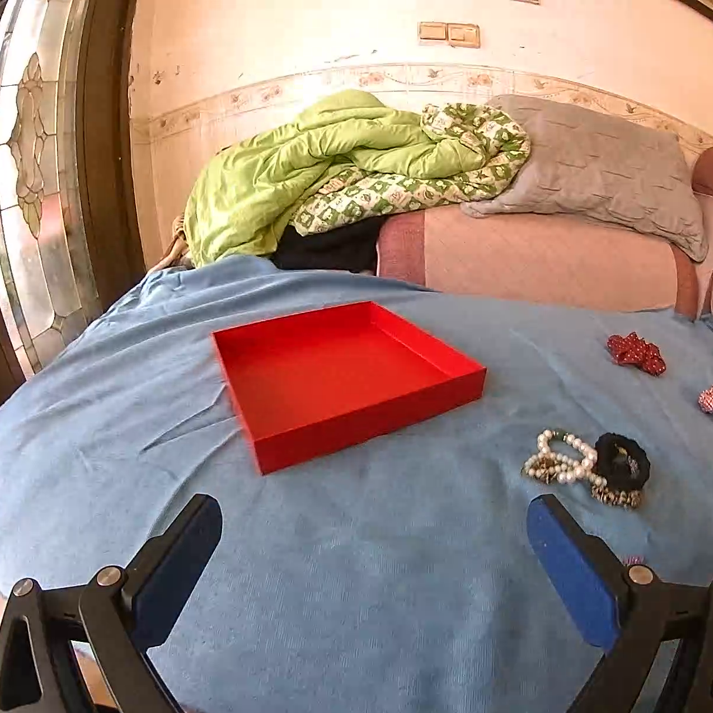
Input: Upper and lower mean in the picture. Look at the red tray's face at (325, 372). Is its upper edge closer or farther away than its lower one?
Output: farther away
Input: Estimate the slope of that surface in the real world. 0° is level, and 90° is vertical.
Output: 1°
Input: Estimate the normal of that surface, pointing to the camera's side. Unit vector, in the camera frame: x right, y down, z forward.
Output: x=0.00, y=-0.89, z=-0.47
